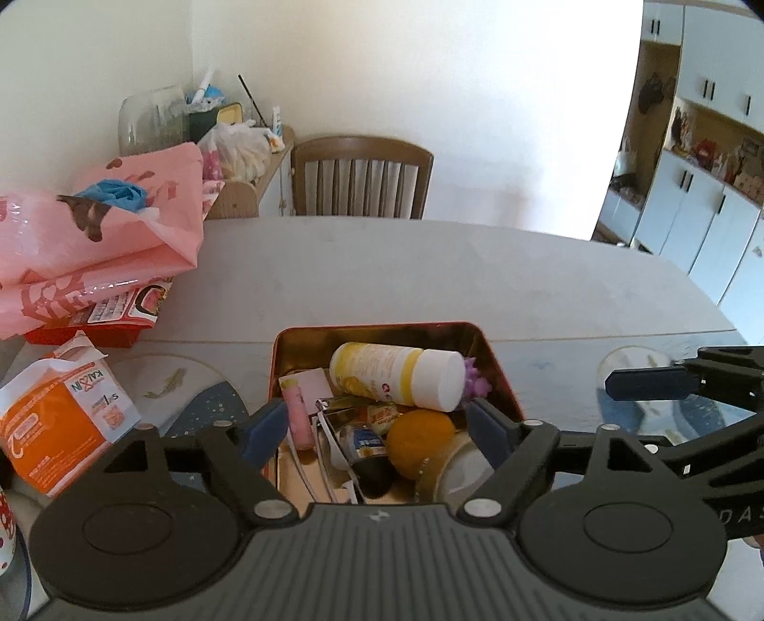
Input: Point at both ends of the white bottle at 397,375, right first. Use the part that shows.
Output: 464,384 and 329,364
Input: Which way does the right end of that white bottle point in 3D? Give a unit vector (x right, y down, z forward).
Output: (0.81, 0.03, -0.58)
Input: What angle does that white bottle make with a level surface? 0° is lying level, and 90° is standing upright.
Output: 25 degrees
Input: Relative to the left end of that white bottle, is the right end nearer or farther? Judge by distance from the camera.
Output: nearer
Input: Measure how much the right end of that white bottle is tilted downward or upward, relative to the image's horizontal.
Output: down by 9 degrees
